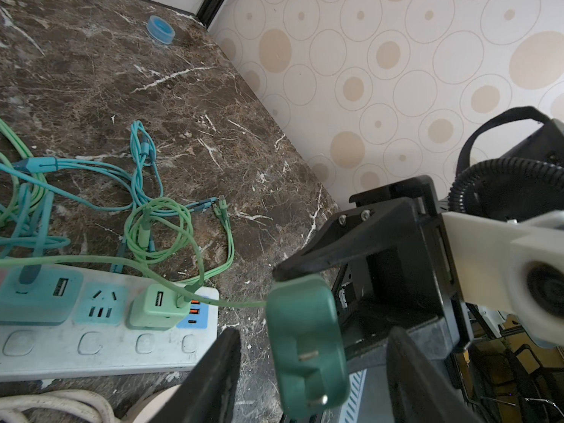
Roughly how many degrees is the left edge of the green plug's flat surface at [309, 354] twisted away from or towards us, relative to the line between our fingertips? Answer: 1° away
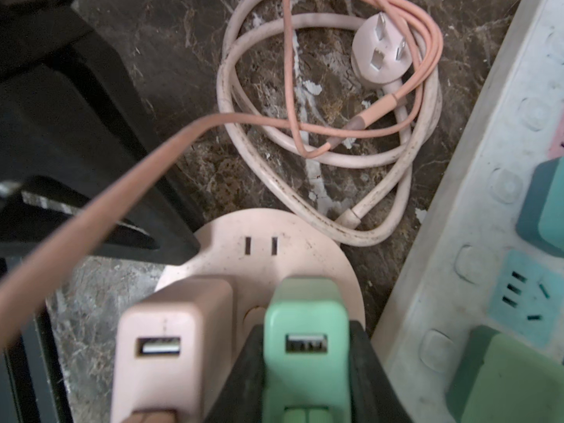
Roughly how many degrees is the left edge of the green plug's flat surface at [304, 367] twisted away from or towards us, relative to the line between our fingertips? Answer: 1° towards
